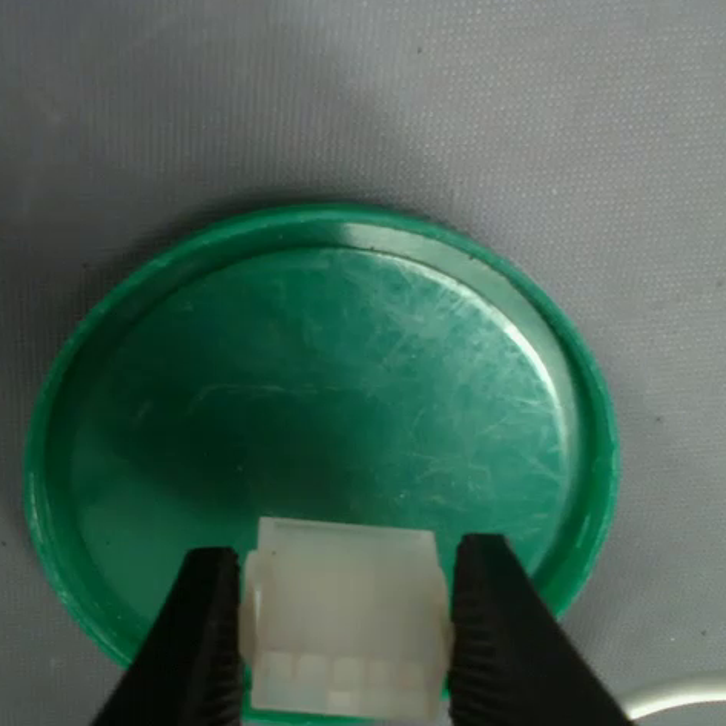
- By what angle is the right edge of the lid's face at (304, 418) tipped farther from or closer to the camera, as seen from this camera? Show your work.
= Normal (right, down, forward): x=0.08, y=0.40, z=-0.91
Result: farther from the camera by 1°
